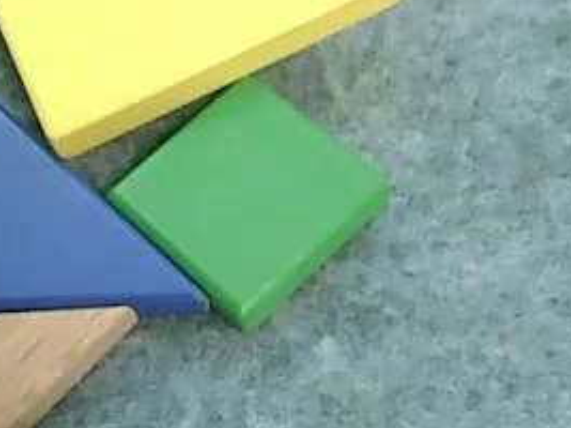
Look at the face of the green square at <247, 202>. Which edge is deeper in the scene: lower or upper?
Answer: Upper.
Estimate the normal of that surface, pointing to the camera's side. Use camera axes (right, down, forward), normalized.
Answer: [-0.05, -0.45, -0.89]
